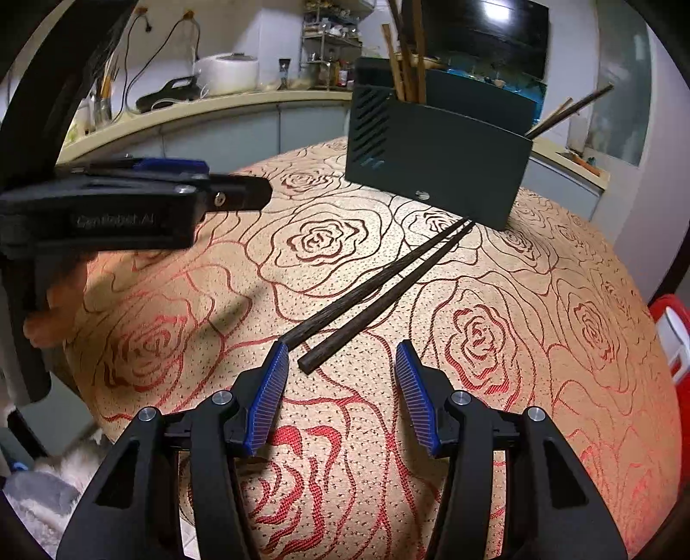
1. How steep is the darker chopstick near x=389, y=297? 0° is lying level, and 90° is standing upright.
1 deg.
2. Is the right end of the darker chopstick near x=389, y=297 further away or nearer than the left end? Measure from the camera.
Further away.
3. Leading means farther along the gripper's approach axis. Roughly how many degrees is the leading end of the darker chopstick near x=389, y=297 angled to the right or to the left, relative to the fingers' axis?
Right by 45 deg.
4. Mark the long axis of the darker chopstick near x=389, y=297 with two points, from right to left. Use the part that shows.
x=474, y=222 and x=300, y=369
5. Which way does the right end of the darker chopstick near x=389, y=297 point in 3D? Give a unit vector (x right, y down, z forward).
x=0.67, y=-0.43, z=0.61
